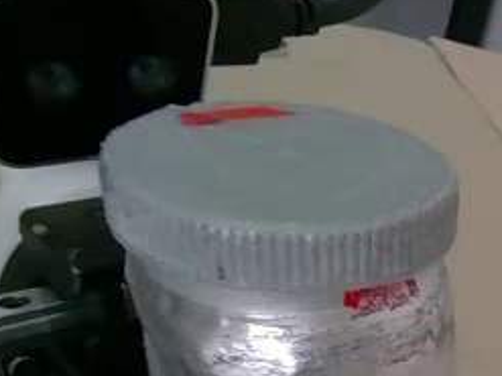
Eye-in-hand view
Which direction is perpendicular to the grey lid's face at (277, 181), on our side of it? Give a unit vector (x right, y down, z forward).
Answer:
x=-0.02, y=-0.91, z=-0.42
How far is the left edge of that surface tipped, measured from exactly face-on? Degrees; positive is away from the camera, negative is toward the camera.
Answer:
1
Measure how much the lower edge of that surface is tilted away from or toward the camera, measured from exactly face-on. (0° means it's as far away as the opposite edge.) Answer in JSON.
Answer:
{"direction": "toward", "degrees": 65}
